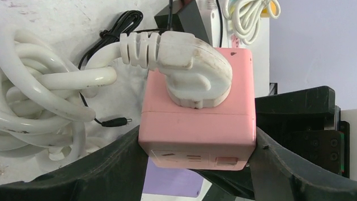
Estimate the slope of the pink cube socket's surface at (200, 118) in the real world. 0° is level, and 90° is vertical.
65 degrees
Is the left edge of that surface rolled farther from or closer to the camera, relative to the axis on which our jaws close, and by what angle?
closer by 3 degrees
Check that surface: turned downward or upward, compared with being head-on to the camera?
up
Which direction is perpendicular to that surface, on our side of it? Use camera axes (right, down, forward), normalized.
x=-0.06, y=-0.38, z=-0.92
